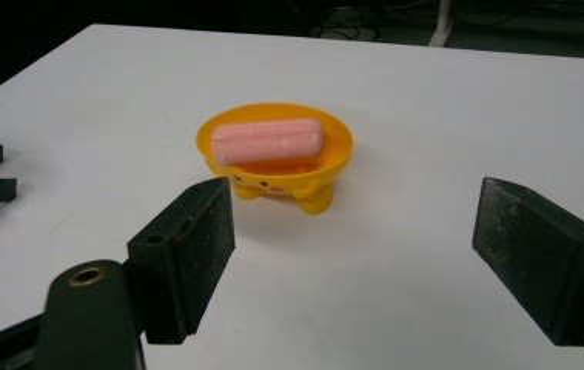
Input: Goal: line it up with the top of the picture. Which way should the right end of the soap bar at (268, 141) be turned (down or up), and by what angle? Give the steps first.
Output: Ends: right (322, 135); left (212, 148)
Result: turn it down by 7°
